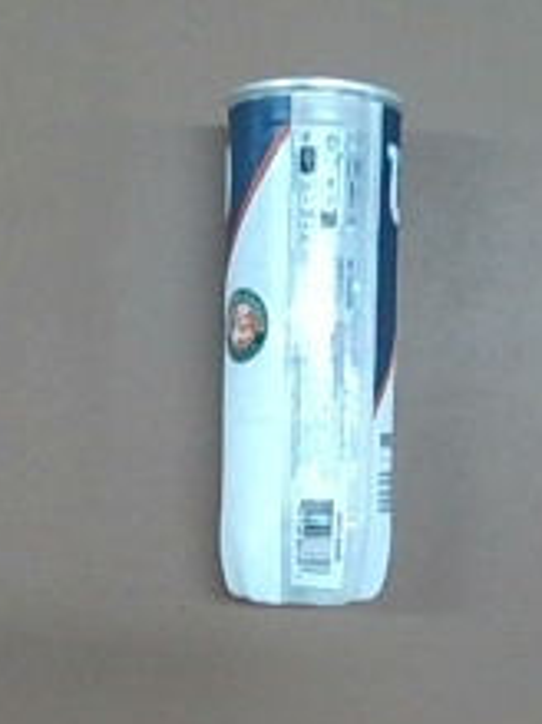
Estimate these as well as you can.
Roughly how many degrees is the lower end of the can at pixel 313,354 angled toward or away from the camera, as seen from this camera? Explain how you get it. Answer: Ends: lower 305,608; upper 321,77
Axis, upper to lower (right, down, forward): [-0.03, 1.00, -0.04]
Result: Toward the camera by 3 deg.
